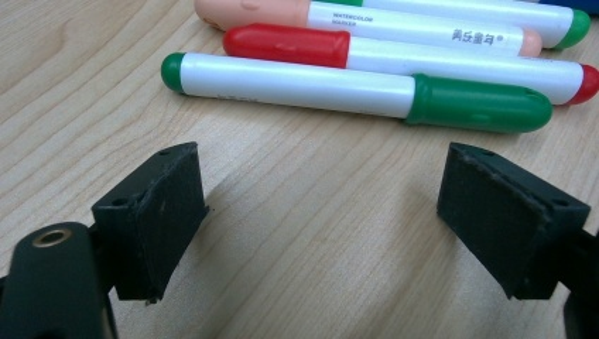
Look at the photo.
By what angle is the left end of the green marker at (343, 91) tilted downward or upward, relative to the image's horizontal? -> upward by 7 degrees
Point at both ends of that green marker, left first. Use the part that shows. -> (161, 69) and (550, 116)
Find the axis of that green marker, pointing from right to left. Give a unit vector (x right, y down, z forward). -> x=-0.99, y=-0.14, z=0.07
